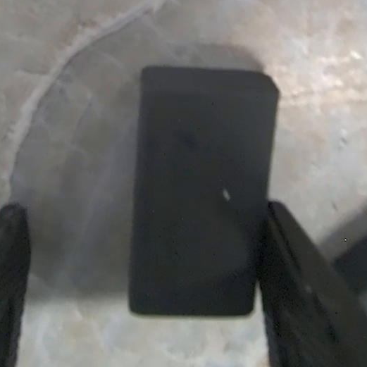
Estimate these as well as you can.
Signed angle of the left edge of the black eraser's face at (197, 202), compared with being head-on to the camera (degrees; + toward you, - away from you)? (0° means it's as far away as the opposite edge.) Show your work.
Normal (right, down, forward): (0.08, 0.59, -0.80)
Result: 8
